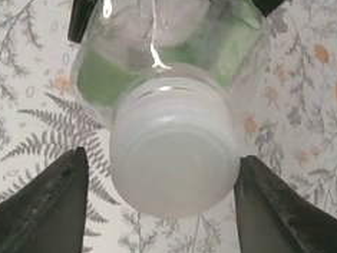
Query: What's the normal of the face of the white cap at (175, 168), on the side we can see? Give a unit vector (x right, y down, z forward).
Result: [0.10, 0.50, -0.86]
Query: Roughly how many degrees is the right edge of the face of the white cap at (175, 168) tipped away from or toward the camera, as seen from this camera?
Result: 8 degrees away
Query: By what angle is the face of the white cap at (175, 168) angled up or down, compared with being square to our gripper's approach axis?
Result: 23 degrees up
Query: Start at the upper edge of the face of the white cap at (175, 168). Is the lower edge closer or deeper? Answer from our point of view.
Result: Deeper
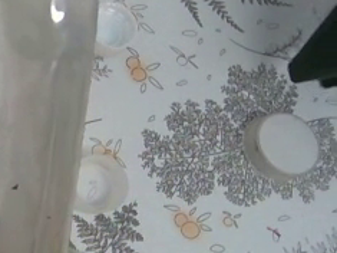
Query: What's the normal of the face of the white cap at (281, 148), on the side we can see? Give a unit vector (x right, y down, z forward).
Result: [0.52, -0.30, -0.80]
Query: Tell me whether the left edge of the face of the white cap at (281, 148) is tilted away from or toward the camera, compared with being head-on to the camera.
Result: Toward
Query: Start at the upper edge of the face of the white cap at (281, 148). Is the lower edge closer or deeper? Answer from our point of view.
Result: Closer
